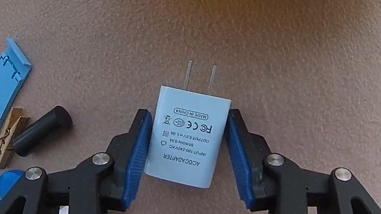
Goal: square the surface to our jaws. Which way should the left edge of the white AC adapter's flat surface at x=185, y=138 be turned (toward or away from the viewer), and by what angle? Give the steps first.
Normal (right, down, forward): x=0.00, y=-0.04, z=-1.00
Line between the fingertips: x=1.00, y=0.00, z=0.02
Result: Turn it toward the viewer by 1°

